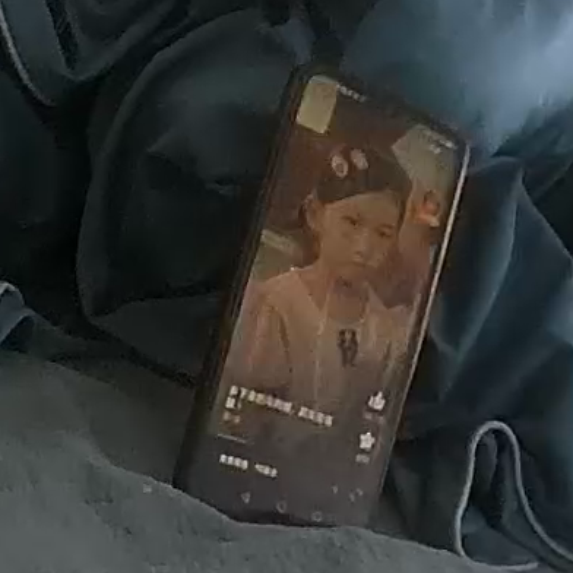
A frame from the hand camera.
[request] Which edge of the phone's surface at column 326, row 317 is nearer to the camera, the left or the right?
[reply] The left edge.
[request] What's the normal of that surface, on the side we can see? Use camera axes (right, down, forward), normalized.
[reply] (0.49, -0.12, -0.86)
